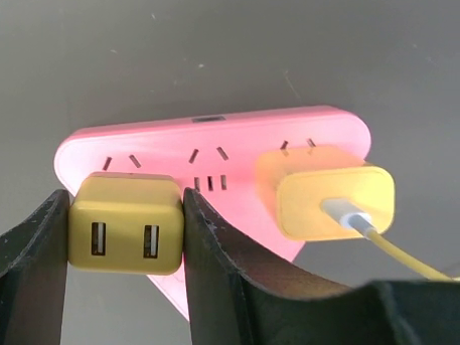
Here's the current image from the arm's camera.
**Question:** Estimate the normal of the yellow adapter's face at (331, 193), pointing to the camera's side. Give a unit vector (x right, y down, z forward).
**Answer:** (0.13, 0.21, -0.97)

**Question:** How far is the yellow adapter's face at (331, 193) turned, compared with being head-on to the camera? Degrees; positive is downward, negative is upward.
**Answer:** 15

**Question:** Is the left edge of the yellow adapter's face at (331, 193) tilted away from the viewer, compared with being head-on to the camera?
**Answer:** No

